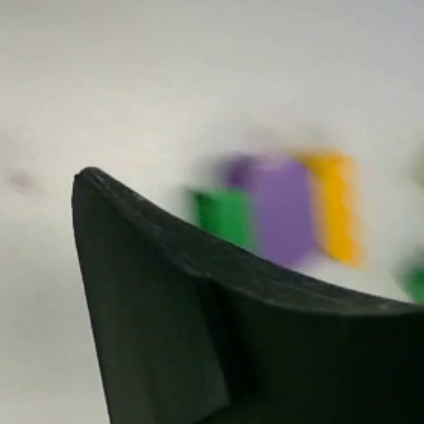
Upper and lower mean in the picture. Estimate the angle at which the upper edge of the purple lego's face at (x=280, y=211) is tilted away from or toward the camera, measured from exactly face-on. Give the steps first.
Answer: Normal (right, down, forward): x=0.45, y=0.10, z=-0.89
Result: toward the camera by 6°
